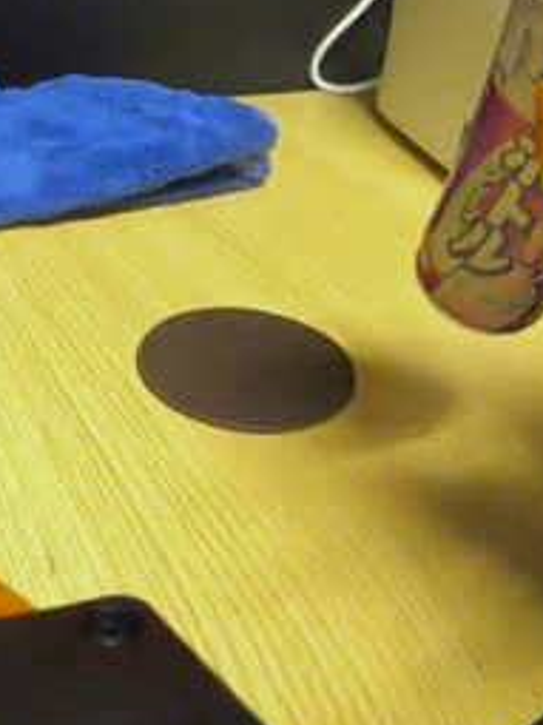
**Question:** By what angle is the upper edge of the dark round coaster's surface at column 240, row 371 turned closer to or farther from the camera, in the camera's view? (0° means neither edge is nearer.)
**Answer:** 54° farther

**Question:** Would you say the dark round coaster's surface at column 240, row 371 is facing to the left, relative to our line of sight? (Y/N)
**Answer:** N

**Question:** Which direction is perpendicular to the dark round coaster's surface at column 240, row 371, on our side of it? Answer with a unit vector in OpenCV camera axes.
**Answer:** x=0.26, y=-0.79, z=-0.55

